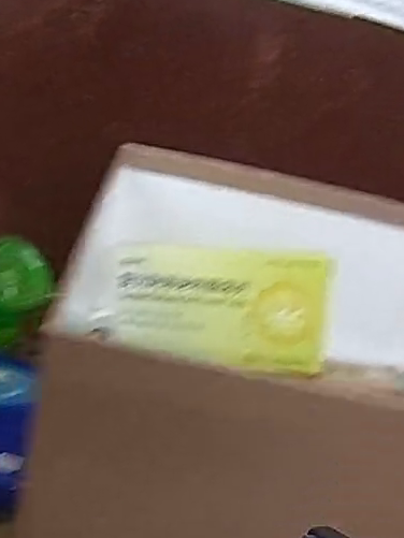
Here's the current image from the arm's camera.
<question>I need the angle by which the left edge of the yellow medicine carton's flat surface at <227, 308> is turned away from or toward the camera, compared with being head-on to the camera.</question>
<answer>1° away.</answer>
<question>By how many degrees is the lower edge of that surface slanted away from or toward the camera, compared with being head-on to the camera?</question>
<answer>11° away.</answer>
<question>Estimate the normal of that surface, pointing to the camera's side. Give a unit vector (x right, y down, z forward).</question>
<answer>(-0.05, 0.14, -0.99)</answer>
